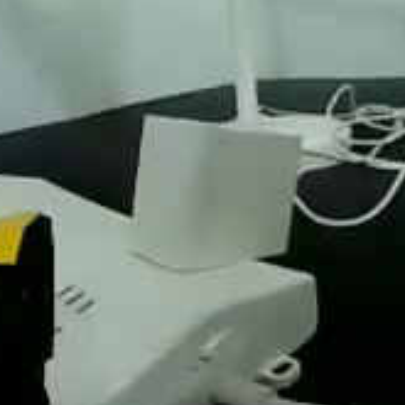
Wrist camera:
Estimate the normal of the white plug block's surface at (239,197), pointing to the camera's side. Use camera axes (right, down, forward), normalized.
[0.68, 0.24, -0.69]
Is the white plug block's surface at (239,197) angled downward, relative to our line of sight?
yes
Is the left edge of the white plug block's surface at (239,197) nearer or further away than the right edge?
nearer
